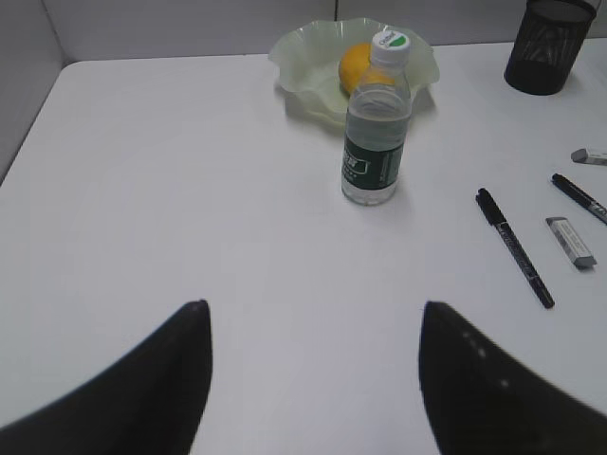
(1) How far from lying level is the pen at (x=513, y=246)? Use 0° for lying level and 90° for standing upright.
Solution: 1 degree
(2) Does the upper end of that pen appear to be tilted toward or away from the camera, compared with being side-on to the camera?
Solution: Away from the camera
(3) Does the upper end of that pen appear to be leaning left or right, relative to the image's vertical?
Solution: Left
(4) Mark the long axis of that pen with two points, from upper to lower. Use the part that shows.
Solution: (x=479, y=189) and (x=551, y=307)
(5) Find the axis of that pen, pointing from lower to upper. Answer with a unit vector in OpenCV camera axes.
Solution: (-0.18, -0.75, 0.63)
